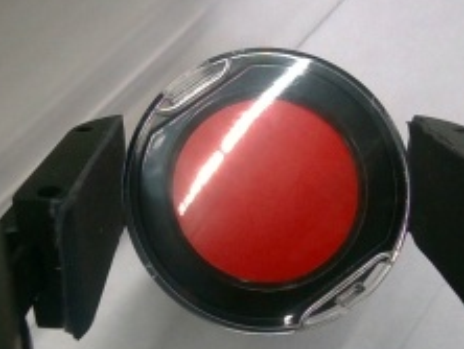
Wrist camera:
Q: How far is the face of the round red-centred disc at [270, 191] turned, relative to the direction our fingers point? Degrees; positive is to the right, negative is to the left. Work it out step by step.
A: Normal (right, down, forward): (0.00, -0.21, -0.98)
Fingers: (0.01, -0.27, 0.96)
Result: 1
